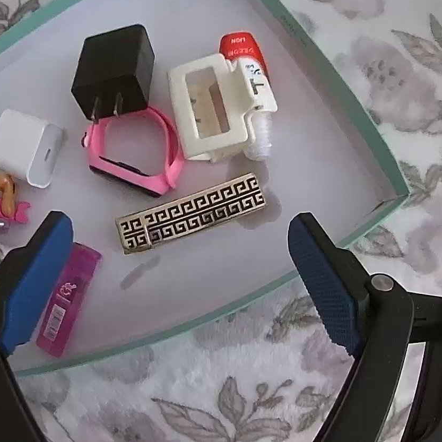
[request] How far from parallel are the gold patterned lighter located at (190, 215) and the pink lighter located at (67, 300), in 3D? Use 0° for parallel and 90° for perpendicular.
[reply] 46 degrees
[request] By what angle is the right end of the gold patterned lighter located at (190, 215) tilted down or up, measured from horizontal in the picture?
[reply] 20 degrees up
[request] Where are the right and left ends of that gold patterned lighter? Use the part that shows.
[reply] (261, 187) and (119, 240)
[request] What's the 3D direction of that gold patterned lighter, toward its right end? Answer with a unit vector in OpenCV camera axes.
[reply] [0.93, -0.36, -0.02]
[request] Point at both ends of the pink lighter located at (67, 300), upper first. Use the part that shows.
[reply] (90, 247) and (45, 353)
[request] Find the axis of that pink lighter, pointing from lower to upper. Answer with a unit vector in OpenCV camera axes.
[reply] [0.39, -0.92, -0.01]
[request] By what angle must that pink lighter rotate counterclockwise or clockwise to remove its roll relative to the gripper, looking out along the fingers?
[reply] turn it 26 degrees counterclockwise
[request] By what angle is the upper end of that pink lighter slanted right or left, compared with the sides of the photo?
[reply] 23 degrees right
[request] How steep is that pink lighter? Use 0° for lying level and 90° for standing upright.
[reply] 1 degree
